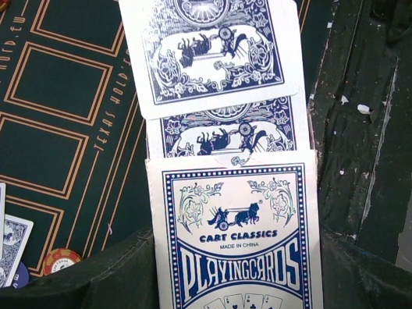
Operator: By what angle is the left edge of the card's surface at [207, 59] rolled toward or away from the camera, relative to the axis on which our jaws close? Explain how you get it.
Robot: Normal (right, down, forward): x=-0.04, y=-0.15, z=-0.99
Line between the fingertips: x=0.99, y=0.00, z=-0.12
Result: Toward the camera by 5 degrees.
